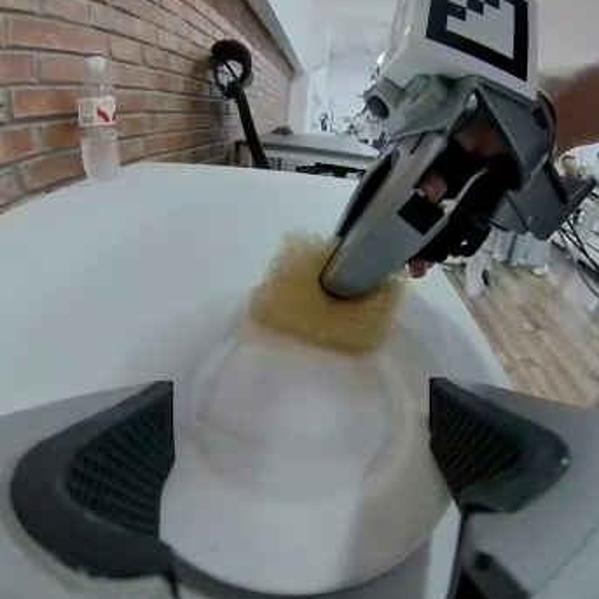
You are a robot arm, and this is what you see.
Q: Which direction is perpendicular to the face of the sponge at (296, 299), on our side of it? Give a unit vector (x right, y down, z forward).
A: [-0.01, 0.01, -1.00]
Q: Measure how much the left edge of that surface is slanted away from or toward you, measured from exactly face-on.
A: away by 1°
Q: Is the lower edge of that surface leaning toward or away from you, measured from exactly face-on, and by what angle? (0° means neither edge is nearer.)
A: 0°
